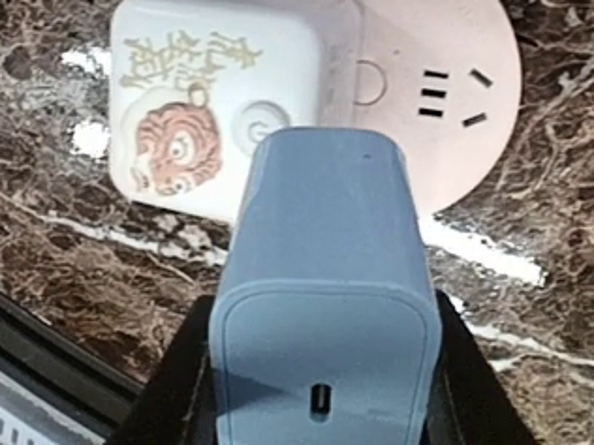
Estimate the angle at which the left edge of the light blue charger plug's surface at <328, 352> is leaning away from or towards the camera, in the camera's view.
0°.
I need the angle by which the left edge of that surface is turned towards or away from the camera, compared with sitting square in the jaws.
0°.
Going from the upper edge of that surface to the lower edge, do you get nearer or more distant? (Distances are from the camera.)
More distant.
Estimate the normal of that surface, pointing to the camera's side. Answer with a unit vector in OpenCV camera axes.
(-0.05, 0.50, -0.86)
